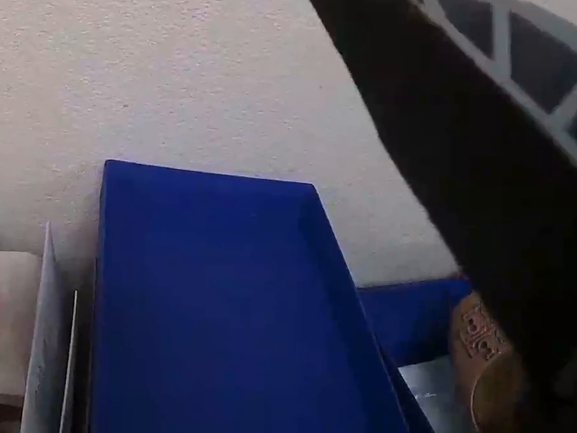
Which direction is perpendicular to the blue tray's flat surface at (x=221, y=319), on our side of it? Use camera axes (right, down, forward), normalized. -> [0.28, -0.72, -0.63]
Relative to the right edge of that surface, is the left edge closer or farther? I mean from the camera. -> Closer.
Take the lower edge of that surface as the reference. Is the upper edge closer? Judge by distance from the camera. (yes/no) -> No.
